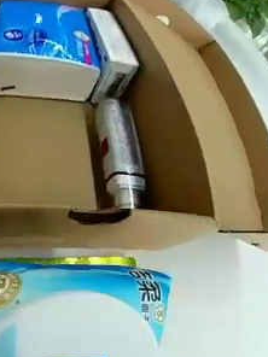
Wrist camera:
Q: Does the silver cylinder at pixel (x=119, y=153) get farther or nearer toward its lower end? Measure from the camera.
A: Nearer.
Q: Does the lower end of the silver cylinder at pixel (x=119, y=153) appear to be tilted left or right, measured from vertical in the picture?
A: Right.
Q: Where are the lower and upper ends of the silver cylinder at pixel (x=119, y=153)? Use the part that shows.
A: (x=128, y=208) and (x=107, y=99)
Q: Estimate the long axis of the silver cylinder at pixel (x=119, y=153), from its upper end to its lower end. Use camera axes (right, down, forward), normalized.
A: (0.12, 0.91, -0.39)
